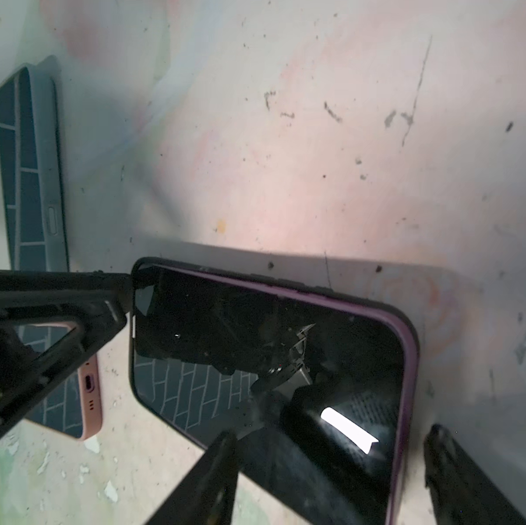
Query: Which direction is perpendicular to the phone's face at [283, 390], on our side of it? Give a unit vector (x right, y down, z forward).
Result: (-0.64, 0.05, -0.77)
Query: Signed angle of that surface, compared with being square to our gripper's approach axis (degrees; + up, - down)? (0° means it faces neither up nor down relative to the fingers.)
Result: 21
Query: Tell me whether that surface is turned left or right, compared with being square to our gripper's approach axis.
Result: left
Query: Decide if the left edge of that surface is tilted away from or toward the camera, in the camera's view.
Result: away
